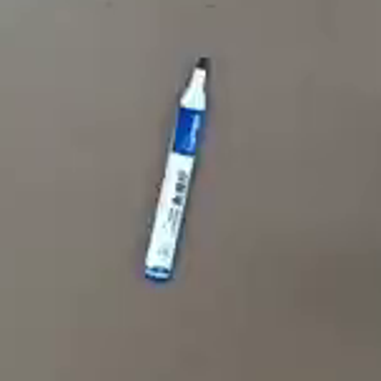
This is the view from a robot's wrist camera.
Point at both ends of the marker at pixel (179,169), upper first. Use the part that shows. (202,58) and (155,280)
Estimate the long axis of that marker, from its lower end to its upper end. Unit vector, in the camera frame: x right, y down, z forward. x=0.21, y=-0.97, z=-0.14
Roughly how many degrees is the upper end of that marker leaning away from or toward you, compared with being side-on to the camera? 7° toward
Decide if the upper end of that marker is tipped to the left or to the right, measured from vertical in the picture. right
